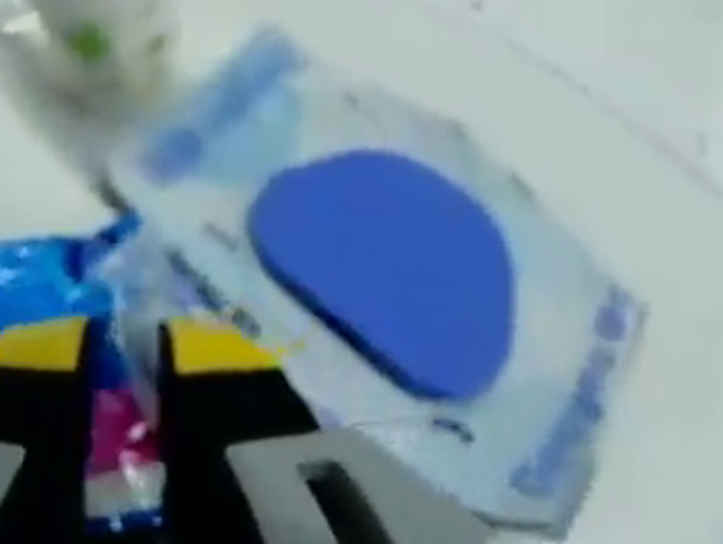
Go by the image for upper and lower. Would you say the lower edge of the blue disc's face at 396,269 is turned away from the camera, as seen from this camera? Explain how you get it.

Normal (right, down, forward): [0.23, -0.39, -0.89]
Result: no

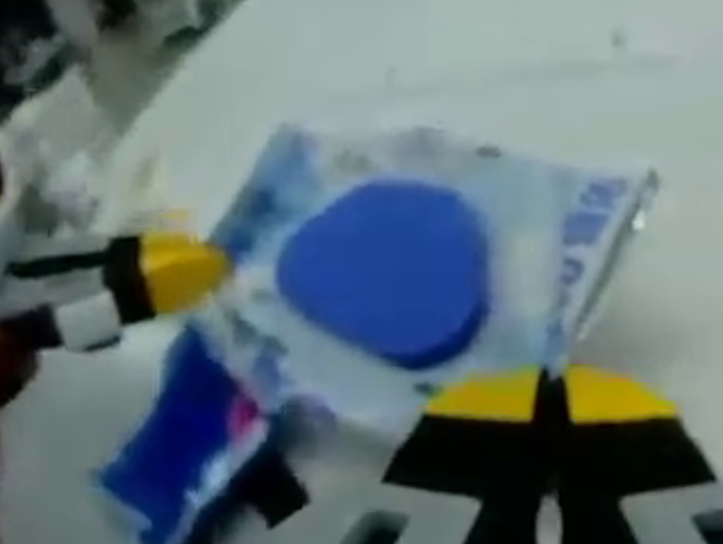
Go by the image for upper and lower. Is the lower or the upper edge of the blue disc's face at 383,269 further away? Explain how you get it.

Normal (right, down, forward): [-0.58, -0.51, -0.64]
Result: the upper edge

